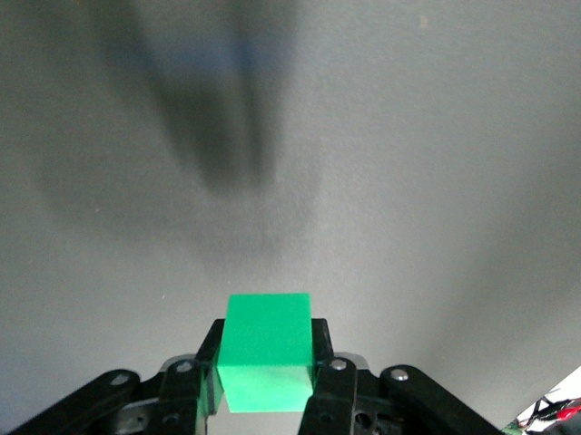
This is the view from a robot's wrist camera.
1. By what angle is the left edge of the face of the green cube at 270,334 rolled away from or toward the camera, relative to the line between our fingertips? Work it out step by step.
Normal (right, down, forward): [-0.02, -0.83, -0.56]
Line between the fingertips: [1.00, -0.02, -0.01]
Result: 0°
